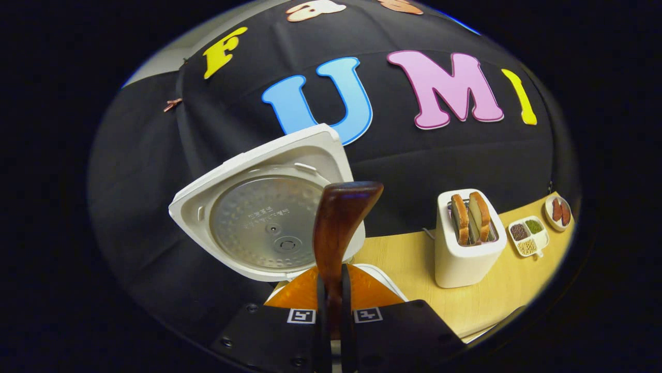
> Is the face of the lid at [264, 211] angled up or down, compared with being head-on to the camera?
down
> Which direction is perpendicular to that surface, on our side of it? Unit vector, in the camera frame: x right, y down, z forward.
(0.21, 0.40, -0.89)
